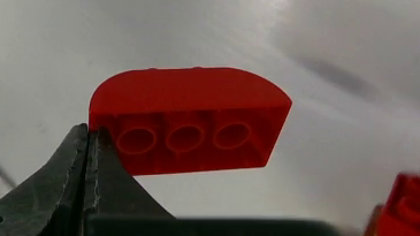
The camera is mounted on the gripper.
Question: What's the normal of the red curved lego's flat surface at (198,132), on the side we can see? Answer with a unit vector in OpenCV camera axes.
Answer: [0.26, 0.62, -0.74]

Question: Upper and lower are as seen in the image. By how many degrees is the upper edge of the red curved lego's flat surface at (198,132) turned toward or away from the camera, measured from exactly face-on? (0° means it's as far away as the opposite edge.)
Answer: 42 degrees toward the camera

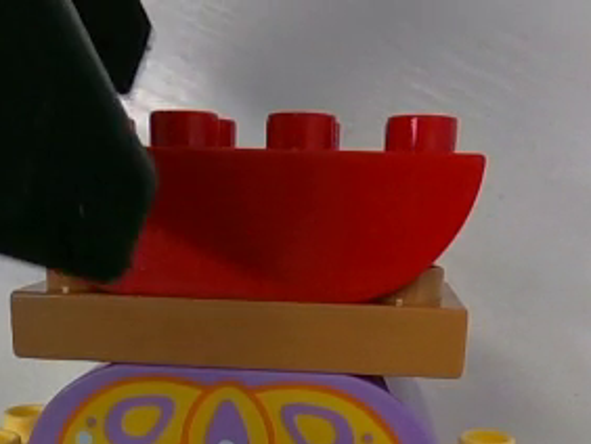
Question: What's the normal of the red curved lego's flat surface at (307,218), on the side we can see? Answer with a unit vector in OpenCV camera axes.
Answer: [-0.08, 0.04, -1.00]

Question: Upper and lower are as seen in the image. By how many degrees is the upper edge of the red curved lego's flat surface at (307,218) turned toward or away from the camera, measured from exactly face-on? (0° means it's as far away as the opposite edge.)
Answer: 2 degrees toward the camera

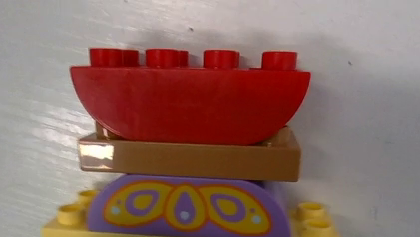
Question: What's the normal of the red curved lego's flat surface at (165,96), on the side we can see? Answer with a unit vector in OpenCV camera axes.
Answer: [-0.14, 0.17, -0.98]

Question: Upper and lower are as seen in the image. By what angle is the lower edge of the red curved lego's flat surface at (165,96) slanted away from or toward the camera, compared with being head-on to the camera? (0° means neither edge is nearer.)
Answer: 7 degrees away from the camera

